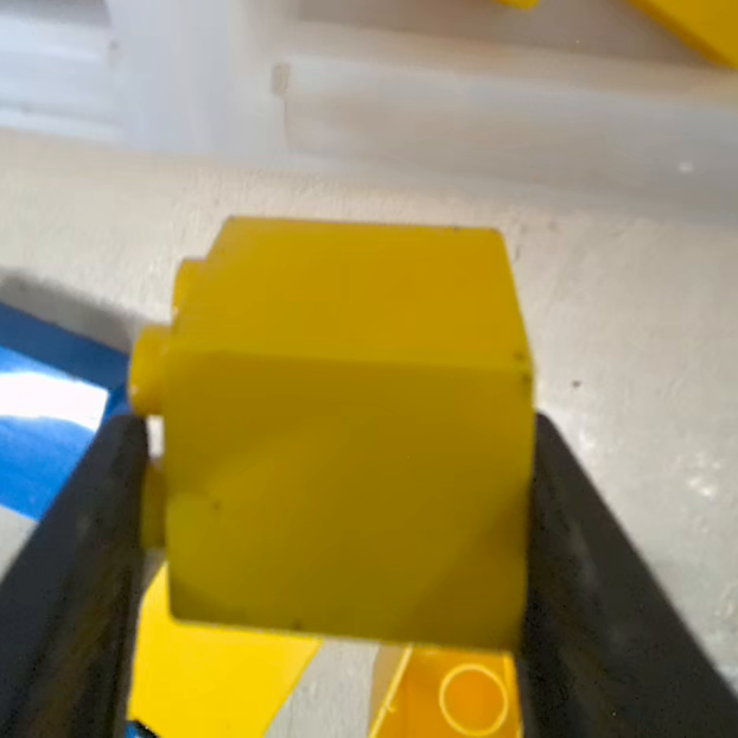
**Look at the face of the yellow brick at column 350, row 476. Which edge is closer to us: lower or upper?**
upper

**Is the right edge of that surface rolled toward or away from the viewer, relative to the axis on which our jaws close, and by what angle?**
toward by 6 degrees

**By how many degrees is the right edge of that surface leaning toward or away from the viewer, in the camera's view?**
toward by 5 degrees

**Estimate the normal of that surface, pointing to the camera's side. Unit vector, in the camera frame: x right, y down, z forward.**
[-0.05, 0.50, -0.87]

